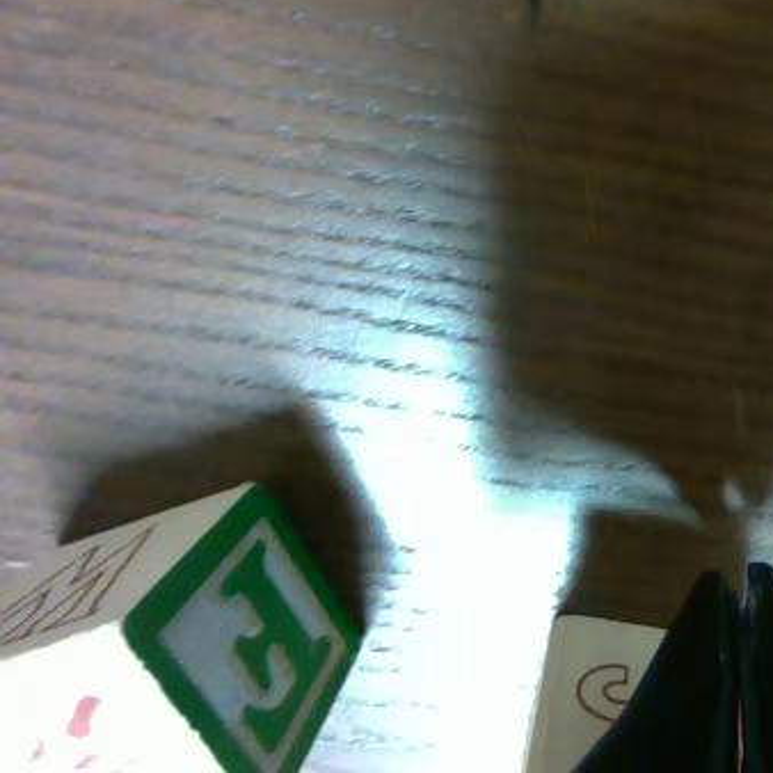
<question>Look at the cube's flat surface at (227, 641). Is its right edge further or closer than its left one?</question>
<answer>Further.</answer>
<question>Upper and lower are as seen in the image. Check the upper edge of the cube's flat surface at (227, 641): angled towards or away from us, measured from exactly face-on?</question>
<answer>Away from us.</answer>
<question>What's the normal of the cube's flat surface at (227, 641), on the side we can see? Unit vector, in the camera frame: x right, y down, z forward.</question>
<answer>[0.84, -0.32, -0.44]</answer>
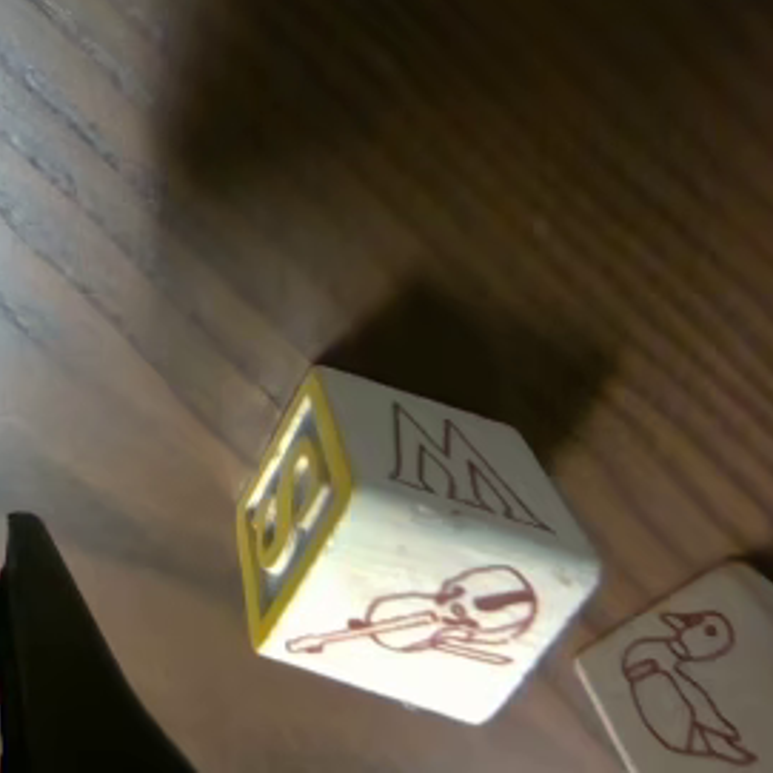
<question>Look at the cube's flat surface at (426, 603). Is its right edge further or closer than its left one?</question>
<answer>Further.</answer>
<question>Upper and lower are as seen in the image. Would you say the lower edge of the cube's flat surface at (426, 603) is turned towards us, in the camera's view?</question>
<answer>Nope.</answer>
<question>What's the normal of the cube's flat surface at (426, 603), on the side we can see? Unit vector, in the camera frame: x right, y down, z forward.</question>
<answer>[0.24, 0.50, -0.83]</answer>
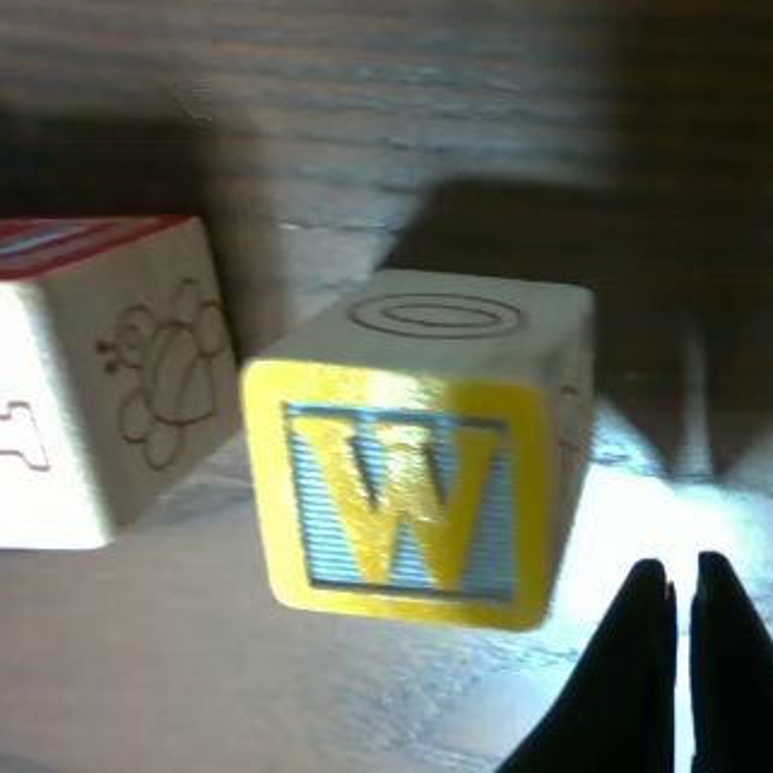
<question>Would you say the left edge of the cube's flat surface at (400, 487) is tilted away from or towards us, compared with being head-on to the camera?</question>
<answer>Away from us.</answer>
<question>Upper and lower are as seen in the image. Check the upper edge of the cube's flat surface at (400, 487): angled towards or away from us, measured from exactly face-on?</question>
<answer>Towards us.</answer>
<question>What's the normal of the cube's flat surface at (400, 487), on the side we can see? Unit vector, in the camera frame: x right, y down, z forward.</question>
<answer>[-0.32, 0.38, -0.87]</answer>
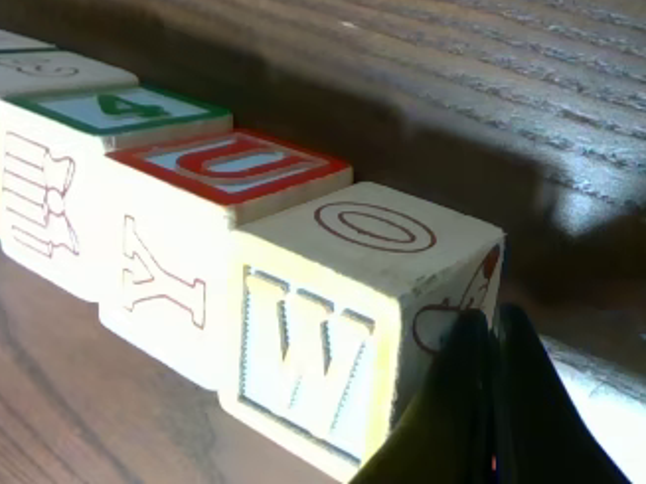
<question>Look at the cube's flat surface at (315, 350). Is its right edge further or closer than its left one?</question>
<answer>Closer.</answer>
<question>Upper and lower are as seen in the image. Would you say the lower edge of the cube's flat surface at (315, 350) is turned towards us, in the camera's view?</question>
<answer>Nope.</answer>
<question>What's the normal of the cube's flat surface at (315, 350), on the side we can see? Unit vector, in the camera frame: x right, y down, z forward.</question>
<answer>[-0.62, 0.26, -0.74]</answer>
